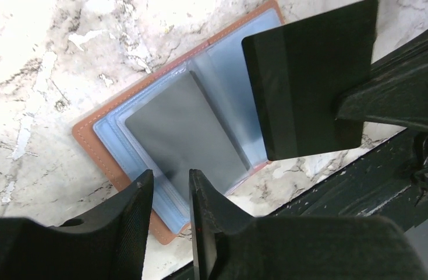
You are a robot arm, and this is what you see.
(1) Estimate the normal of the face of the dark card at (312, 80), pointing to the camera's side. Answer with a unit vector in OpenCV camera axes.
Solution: x=-0.01, y=0.66, z=-0.75
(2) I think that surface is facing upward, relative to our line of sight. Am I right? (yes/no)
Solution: No.
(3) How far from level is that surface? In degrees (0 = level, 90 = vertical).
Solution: 38 degrees.
